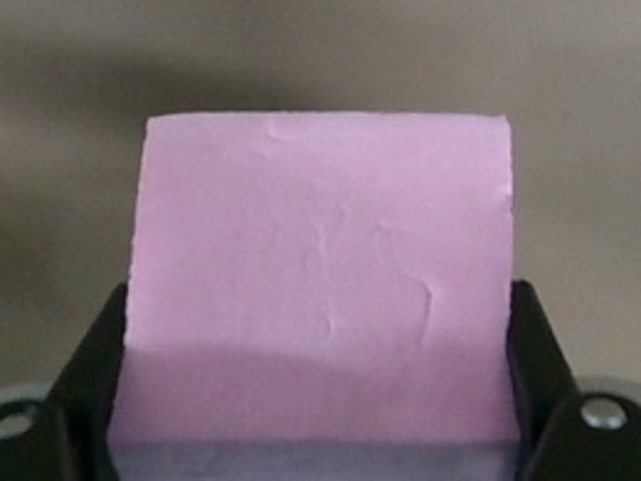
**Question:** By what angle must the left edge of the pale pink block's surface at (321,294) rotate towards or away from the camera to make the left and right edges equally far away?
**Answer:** turn it towards the camera by 4 degrees

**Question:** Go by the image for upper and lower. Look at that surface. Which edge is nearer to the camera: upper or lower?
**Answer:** the lower edge

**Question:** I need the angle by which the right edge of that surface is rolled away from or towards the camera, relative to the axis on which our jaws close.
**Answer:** 0 degrees

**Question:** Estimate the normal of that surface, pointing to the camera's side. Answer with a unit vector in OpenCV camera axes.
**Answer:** (-0.07, -0.27, -0.96)

